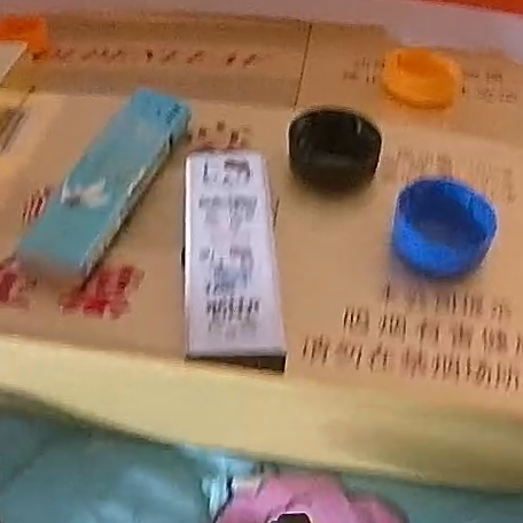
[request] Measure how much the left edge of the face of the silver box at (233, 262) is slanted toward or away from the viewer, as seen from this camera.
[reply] away from the viewer by 2 degrees
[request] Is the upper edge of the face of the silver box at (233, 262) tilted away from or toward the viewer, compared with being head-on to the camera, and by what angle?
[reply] away from the viewer by 42 degrees
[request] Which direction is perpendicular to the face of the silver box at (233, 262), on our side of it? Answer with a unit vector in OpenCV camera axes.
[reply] (0.01, -0.67, -0.74)
